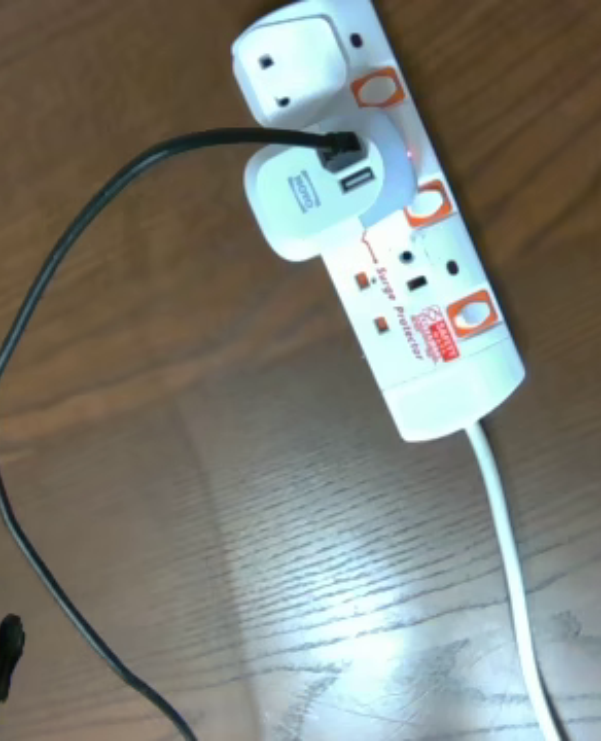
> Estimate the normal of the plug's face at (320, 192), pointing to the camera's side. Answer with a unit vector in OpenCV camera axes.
x=-0.16, y=0.27, z=-0.95
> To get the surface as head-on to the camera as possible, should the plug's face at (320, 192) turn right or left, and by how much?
turn it right by 8 degrees
